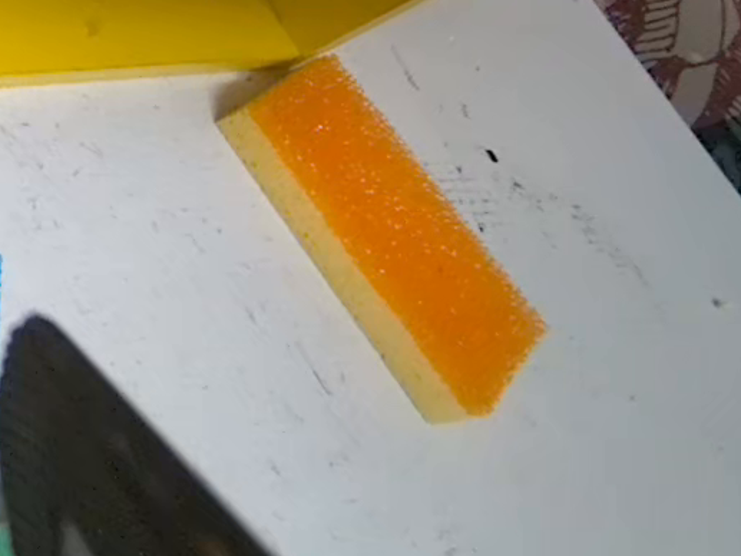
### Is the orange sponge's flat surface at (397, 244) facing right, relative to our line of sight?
yes

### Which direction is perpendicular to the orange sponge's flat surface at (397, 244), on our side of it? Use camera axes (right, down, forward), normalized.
x=0.74, y=-0.32, z=-0.59

